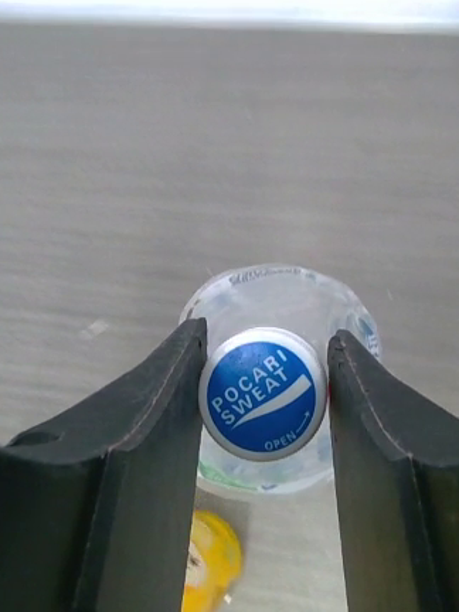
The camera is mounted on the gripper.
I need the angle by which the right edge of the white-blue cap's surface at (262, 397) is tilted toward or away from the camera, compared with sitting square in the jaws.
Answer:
2 degrees toward
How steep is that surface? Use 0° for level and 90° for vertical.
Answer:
16 degrees
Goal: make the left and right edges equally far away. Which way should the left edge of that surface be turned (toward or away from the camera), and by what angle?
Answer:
Turn it 3 degrees toward the camera
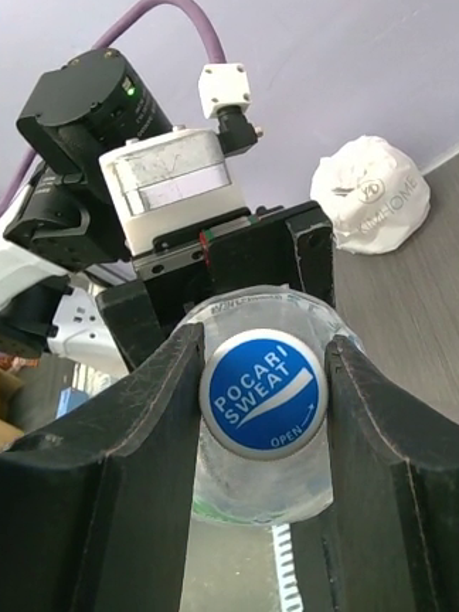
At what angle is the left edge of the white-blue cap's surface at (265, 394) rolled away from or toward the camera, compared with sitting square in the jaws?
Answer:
1 degree toward
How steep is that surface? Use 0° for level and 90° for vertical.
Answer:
47 degrees
